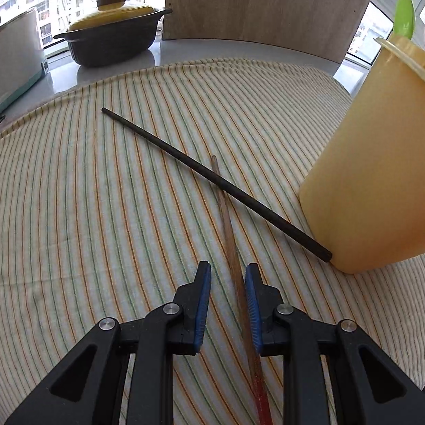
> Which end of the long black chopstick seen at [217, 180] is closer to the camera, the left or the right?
The right end.
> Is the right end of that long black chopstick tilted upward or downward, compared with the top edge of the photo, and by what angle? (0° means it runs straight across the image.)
33 deg downward.
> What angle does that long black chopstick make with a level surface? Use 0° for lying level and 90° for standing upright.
2 deg.
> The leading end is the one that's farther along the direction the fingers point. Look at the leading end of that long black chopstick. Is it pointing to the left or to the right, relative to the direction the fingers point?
To the left.
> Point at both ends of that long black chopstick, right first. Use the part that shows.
[330, 259] and [101, 108]
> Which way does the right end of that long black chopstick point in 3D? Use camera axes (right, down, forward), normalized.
(0.80, 0.56, -0.21)
